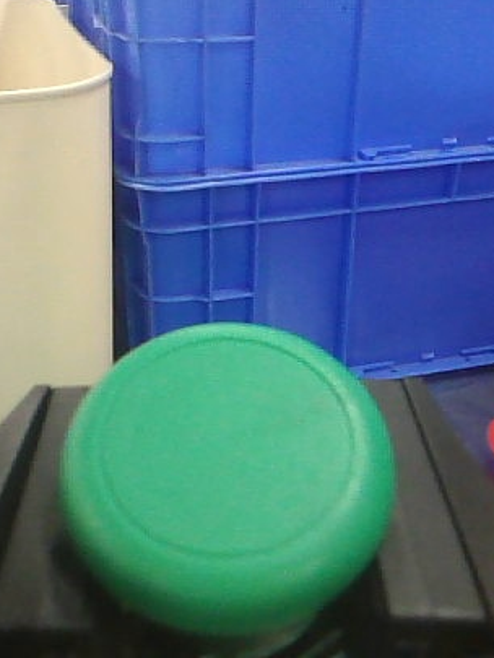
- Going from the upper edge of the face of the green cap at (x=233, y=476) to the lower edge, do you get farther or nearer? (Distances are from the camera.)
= Nearer
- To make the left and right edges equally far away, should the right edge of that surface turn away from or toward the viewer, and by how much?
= Turn it 1° away from the viewer
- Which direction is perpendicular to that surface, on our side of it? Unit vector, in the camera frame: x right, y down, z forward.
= x=0.00, y=-0.69, z=-0.72
